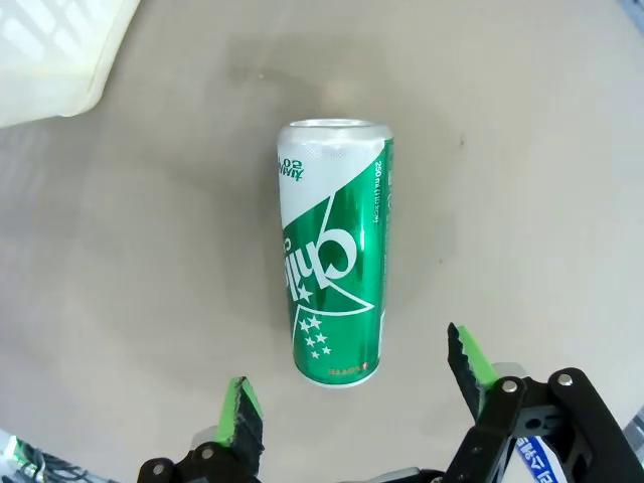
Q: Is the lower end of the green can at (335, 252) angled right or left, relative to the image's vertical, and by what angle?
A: Right by 1 deg.
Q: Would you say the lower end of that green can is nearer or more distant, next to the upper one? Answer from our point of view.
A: More distant.
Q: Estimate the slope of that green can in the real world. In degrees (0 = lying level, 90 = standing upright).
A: 2 deg.
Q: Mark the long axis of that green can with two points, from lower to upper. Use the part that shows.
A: (338, 385) and (331, 118)
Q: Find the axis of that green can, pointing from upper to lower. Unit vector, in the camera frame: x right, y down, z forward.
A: (0.04, 0.92, 0.39)
